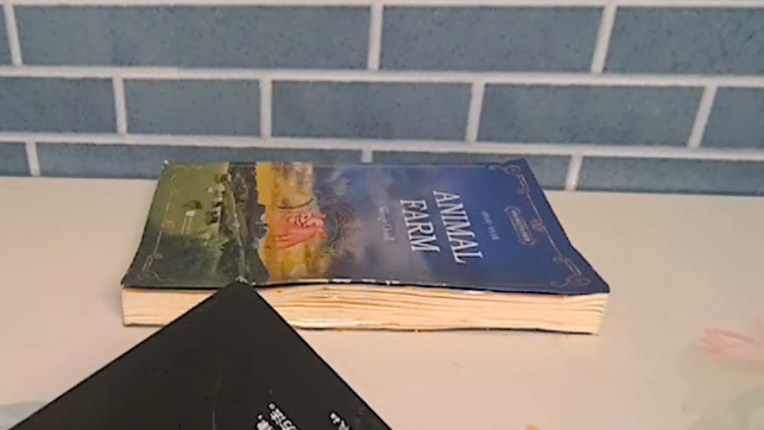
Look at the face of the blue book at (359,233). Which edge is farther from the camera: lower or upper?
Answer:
The upper edge
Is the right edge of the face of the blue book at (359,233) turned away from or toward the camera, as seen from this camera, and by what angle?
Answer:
Away from the camera by 3 degrees
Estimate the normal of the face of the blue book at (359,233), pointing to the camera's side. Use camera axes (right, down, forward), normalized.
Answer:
[0.03, -0.89, -0.44]
